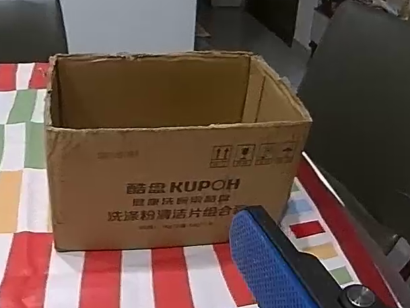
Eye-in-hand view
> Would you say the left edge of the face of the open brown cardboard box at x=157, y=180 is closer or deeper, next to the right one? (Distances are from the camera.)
Closer
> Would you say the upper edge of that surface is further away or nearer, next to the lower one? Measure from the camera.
Nearer
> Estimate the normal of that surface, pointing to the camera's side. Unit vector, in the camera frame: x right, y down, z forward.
[0.23, 0.61, -0.76]
